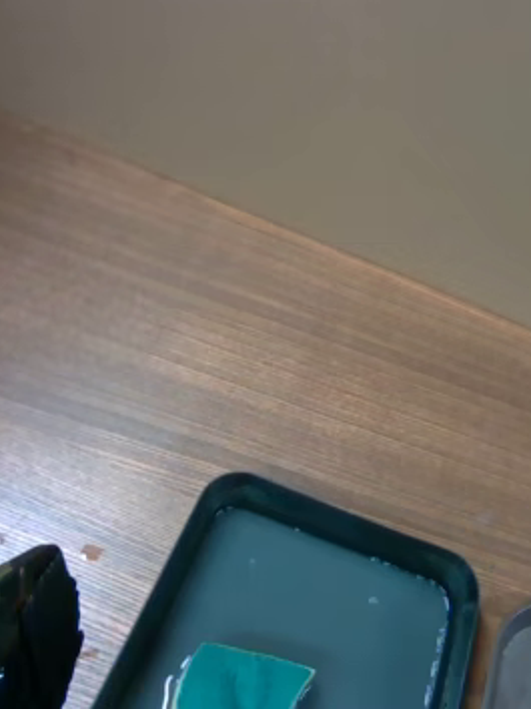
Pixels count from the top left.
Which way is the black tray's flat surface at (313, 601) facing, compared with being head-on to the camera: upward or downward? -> Upward
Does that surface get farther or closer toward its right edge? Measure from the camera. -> Farther
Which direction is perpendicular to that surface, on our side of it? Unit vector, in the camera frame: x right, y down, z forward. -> (0.10, -0.59, -0.80)
